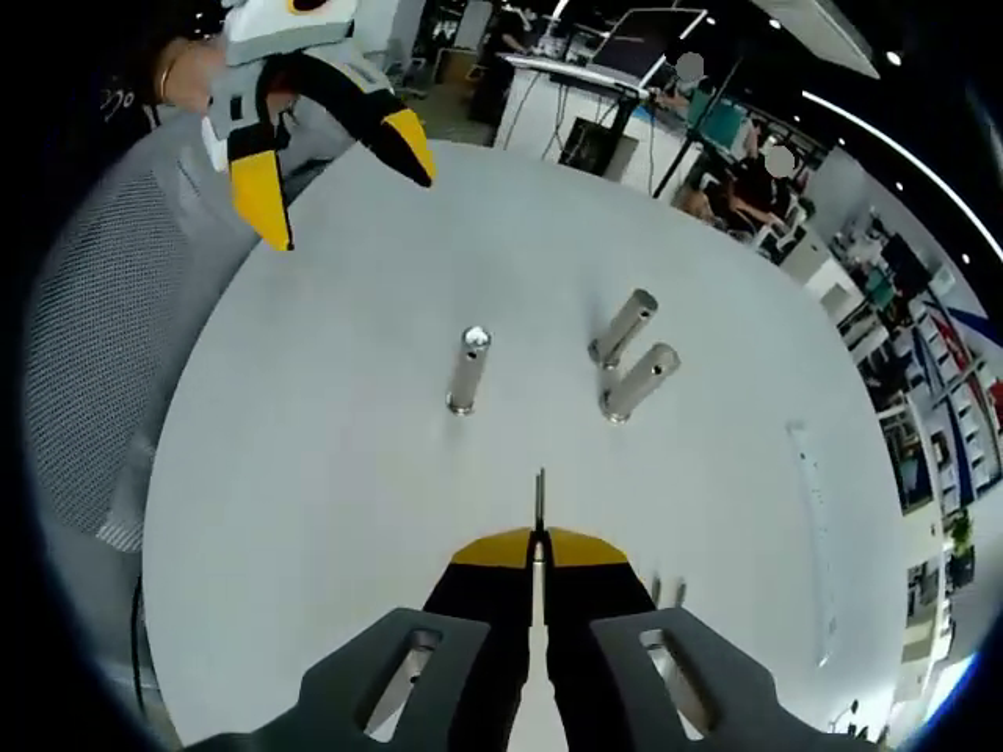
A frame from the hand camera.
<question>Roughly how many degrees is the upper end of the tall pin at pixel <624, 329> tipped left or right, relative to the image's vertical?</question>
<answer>38 deg right</answer>
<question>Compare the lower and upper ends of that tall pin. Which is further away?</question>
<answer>Lower</answer>
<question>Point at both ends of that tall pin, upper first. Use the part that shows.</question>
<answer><650, 295> and <596, 362></answer>
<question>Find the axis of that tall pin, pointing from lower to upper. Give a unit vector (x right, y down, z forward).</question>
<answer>(0.25, -0.54, -0.81)</answer>
